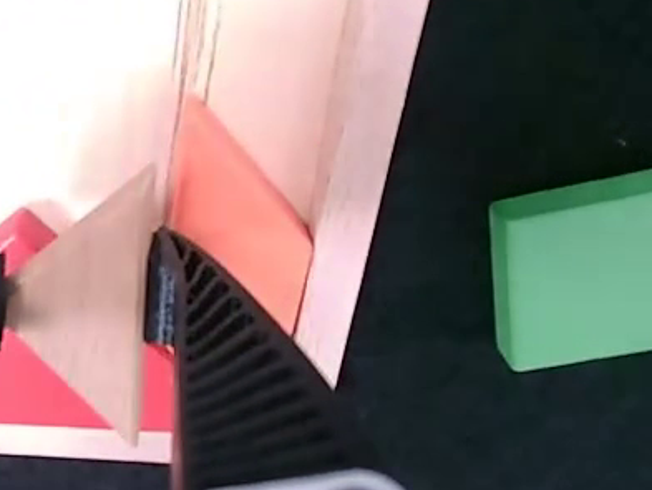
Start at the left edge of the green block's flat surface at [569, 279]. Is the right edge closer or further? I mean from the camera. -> further
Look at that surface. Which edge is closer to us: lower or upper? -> upper
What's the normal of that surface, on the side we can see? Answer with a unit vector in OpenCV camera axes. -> x=0.20, y=0.53, z=-0.82
